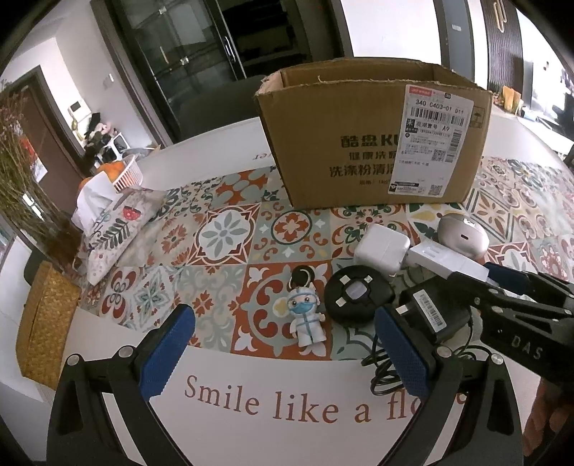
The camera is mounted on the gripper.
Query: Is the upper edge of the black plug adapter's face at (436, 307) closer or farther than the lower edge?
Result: Farther.
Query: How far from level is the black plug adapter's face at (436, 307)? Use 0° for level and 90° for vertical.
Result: 7 degrees.
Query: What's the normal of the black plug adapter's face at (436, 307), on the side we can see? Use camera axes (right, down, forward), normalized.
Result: [-0.23, -0.72, -0.66]
